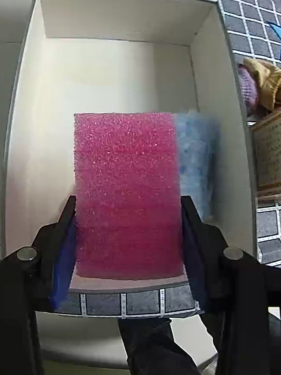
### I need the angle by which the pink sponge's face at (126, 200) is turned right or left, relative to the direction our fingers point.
Right by 3 degrees.

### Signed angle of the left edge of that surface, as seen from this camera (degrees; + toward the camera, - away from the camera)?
2

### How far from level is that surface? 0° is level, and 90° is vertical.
6 degrees.

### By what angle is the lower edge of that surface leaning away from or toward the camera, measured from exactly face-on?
Toward by 1 degree.

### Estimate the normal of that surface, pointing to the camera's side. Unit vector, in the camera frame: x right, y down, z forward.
[0.09, -0.07, -0.99]

